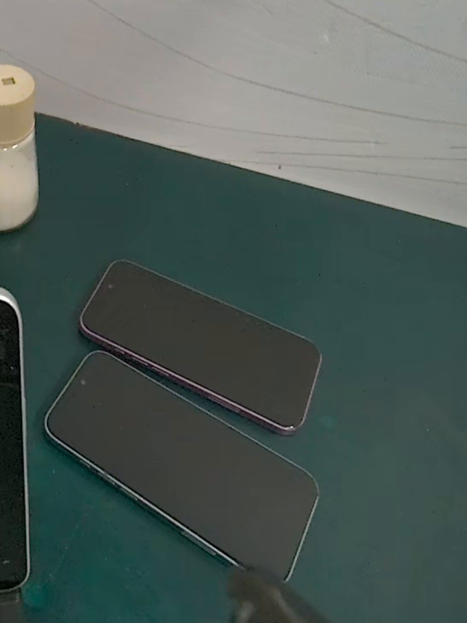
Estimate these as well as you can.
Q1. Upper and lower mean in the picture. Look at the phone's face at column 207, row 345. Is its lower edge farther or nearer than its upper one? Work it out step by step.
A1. Normal (right, down, forward): x=0.29, y=-0.60, z=-0.75
Result: nearer

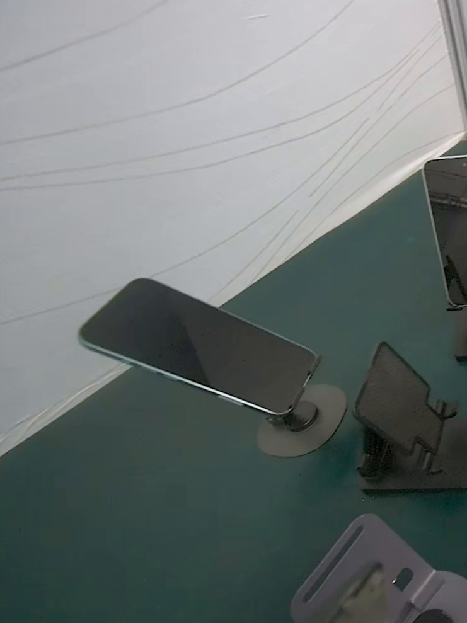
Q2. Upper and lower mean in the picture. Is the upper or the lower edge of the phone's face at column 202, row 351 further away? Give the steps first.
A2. Normal (right, down, forward): x=0.15, y=-0.55, z=-0.82
Result: the upper edge

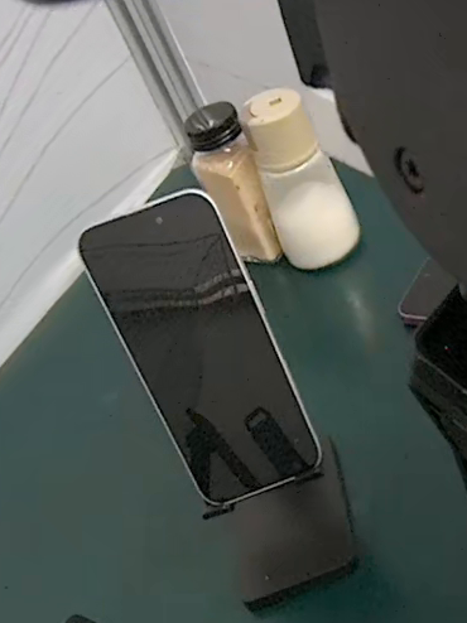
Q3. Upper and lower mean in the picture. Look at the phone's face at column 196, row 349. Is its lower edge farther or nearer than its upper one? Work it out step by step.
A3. Normal (right, down, forward): x=-0.10, y=0.21, z=-0.97
Result: farther

